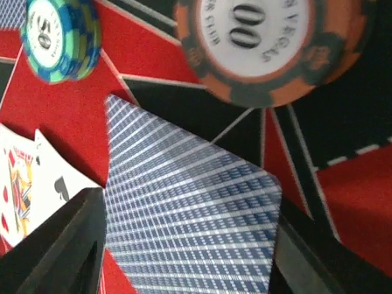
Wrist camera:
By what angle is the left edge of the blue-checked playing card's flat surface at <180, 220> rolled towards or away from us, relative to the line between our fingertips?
50° away

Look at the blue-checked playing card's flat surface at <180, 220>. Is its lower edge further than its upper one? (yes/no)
Yes

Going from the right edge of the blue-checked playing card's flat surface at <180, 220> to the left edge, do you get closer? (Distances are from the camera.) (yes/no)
No

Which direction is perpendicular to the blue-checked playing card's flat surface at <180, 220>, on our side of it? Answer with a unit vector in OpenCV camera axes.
(-0.73, 0.17, -0.67)

